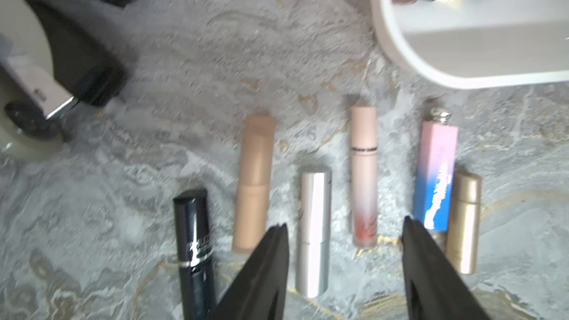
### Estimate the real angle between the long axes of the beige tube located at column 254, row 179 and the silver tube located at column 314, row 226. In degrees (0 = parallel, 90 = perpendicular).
4°

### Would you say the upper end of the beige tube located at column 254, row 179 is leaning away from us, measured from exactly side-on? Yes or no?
No

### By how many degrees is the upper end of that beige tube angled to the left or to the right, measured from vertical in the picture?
6° to the right

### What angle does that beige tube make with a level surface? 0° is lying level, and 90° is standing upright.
3°

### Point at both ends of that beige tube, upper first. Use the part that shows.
column 260, row 114 and column 246, row 253

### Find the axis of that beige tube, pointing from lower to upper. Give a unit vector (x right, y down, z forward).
(0.07, -0.98, -0.19)

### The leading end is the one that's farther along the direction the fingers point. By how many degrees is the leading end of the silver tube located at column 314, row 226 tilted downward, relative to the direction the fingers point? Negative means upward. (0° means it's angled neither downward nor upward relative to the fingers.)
-60

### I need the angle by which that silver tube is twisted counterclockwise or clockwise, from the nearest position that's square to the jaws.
2° clockwise

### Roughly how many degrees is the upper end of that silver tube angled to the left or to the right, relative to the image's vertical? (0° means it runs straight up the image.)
2° to the right

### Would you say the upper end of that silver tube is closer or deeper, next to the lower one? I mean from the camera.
Closer

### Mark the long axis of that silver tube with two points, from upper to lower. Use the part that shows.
column 315, row 166 and column 312, row 297

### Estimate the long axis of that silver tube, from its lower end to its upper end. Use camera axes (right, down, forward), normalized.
(0.01, -0.97, -0.22)

